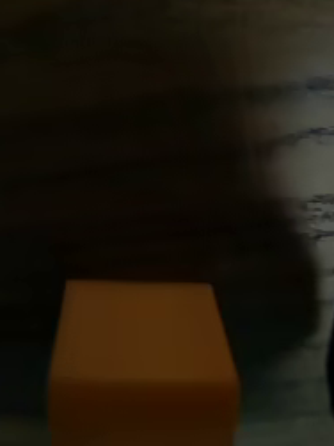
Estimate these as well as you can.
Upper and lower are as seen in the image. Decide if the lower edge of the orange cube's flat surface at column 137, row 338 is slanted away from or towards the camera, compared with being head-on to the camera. towards
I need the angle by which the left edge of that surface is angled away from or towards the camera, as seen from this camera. 3 deg towards
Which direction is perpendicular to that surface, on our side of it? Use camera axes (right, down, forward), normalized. (0.05, -0.89, -0.45)
